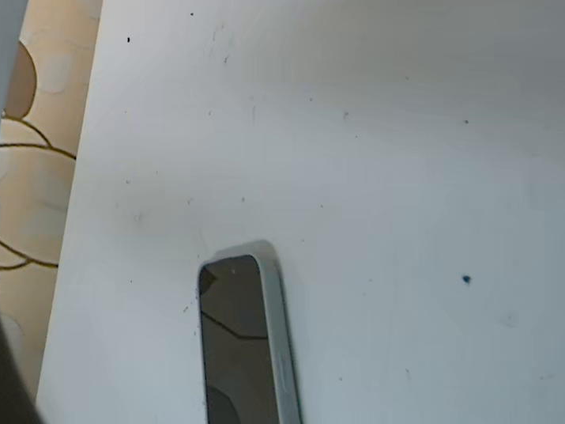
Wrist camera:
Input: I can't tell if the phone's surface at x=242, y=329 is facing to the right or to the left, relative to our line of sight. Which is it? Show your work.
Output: Normal (right, down, forward): [-0.80, -0.16, -0.57]
Result: to the left
